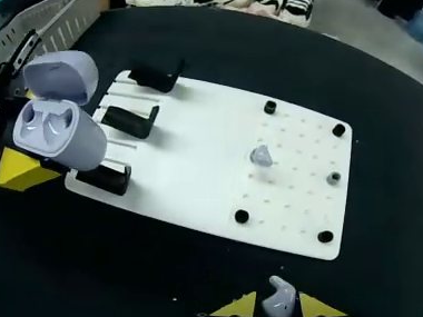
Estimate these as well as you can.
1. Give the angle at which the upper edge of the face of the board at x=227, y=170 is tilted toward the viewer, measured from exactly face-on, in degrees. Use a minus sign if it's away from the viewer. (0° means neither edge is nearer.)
-20
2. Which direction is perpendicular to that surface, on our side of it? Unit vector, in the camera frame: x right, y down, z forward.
[-0.04, -0.40, -0.92]
